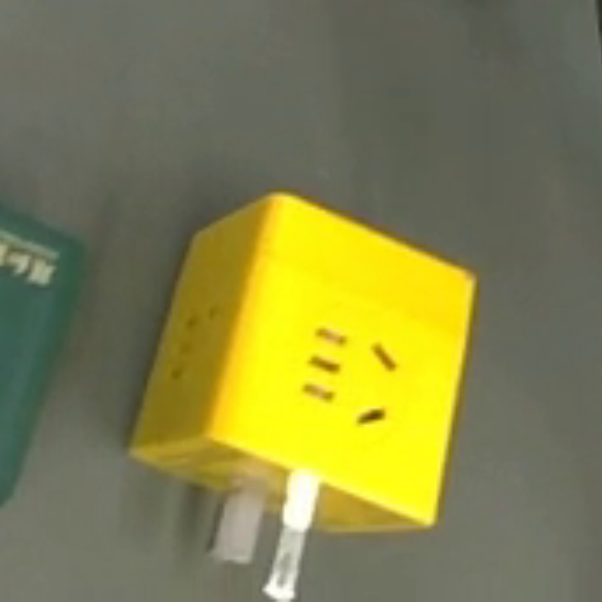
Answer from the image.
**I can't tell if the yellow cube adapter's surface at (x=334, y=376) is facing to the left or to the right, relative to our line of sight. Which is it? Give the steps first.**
Normal (right, down, forward): [0.43, -0.17, -0.89]
Result: to the right

